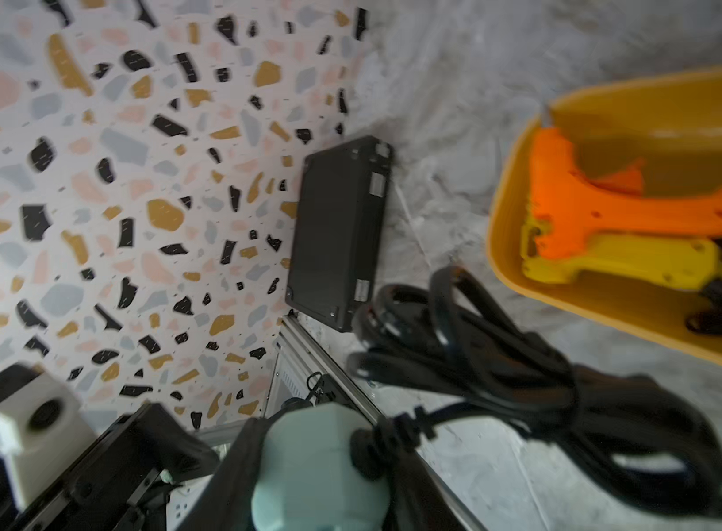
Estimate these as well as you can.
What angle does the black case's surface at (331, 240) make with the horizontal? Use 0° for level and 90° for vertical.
0°
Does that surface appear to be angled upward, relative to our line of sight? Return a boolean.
true
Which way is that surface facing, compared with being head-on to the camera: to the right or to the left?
to the left
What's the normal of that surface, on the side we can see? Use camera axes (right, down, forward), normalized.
[-0.74, -0.10, -0.67]
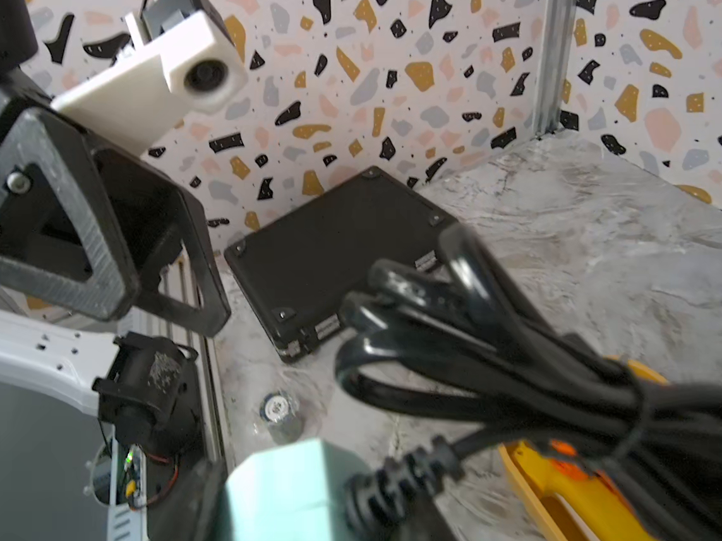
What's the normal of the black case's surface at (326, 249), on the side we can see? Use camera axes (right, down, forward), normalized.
[-0.14, -0.70, -0.70]
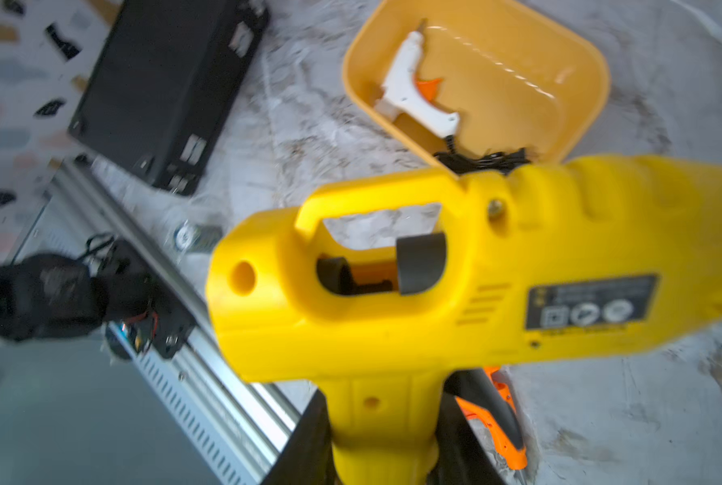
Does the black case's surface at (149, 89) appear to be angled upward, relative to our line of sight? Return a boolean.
true
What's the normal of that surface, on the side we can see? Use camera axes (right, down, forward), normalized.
[-0.31, -0.09, -0.95]
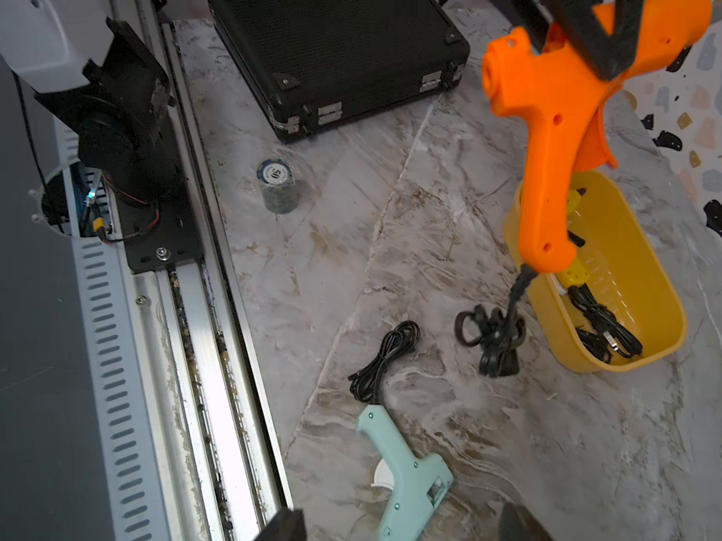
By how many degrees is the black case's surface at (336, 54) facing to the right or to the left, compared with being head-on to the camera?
to the right by 7°
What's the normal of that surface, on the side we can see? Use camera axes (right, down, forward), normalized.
[0.10, -0.44, -0.89]
